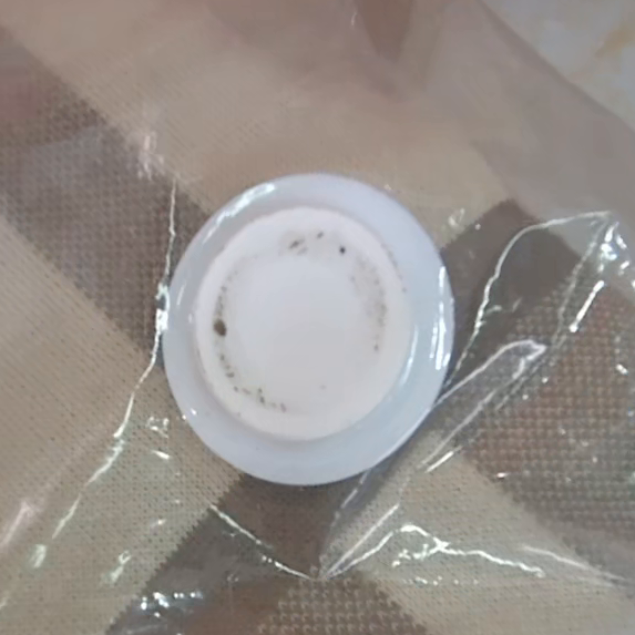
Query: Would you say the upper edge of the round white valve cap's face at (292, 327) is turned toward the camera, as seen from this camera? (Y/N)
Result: N
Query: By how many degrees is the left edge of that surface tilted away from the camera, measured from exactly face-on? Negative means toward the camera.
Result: 3
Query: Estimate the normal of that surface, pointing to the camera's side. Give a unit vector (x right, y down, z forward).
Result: (-0.03, -0.26, -0.97)
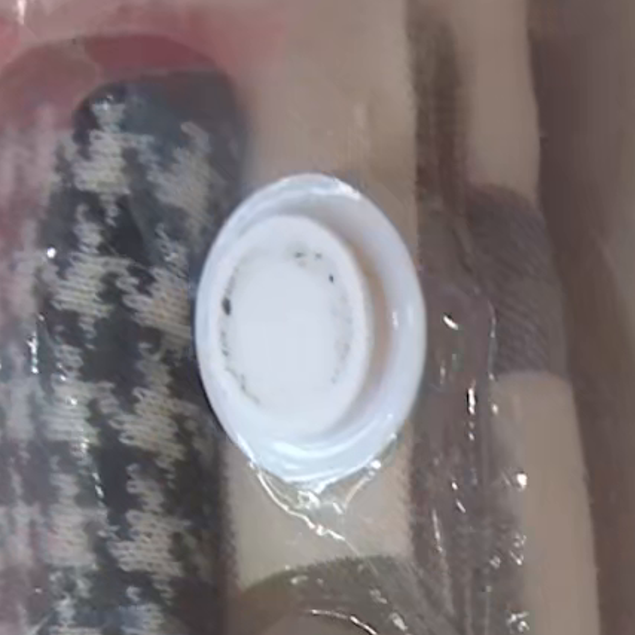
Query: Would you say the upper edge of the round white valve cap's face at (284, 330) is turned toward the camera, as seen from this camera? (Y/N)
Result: N
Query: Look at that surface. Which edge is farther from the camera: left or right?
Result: Left.
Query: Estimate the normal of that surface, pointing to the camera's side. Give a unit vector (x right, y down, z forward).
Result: (-0.47, -0.22, -0.85)
